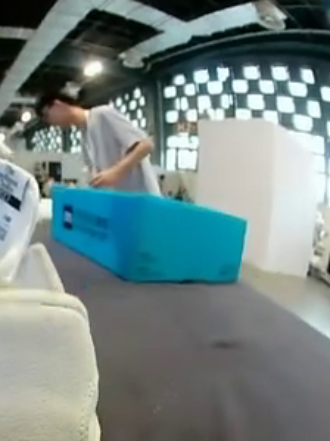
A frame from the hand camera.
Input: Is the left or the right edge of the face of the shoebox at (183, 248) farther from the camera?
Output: Right.
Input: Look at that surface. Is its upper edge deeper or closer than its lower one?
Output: Closer.
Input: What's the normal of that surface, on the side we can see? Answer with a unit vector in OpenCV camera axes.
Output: (0.64, 0.16, -0.75)
